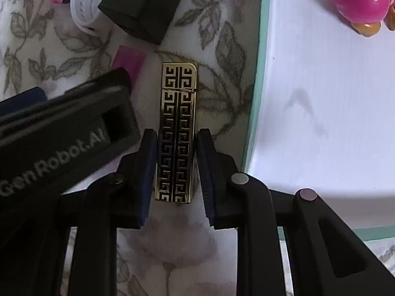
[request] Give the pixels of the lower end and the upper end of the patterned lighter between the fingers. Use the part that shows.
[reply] x=172, y=202 and x=181, y=62
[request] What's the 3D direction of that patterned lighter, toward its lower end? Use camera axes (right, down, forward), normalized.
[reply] [-0.06, 0.99, 0.13]
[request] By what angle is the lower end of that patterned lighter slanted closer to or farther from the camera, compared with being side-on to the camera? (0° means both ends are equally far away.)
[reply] 4 degrees farther.
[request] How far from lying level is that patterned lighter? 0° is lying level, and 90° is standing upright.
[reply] 1 degree.
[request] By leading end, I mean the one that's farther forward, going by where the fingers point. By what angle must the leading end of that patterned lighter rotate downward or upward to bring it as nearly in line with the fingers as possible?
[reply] Turn it 65 degrees down.
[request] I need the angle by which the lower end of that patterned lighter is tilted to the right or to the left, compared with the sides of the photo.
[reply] 4 degrees left.
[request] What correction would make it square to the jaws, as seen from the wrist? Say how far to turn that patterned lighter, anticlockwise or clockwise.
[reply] Turn it 4 degrees anticlockwise.
